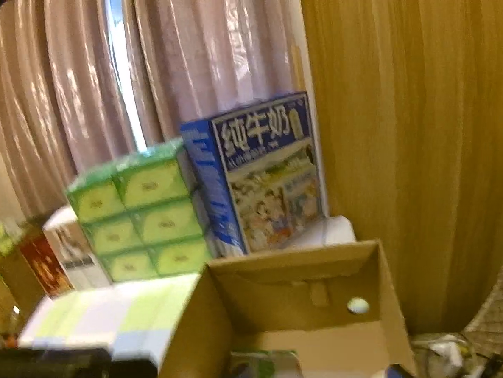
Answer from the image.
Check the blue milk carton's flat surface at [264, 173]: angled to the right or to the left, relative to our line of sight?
Right
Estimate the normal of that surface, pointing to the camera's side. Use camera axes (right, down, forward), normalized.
[0.64, 0.11, -0.76]
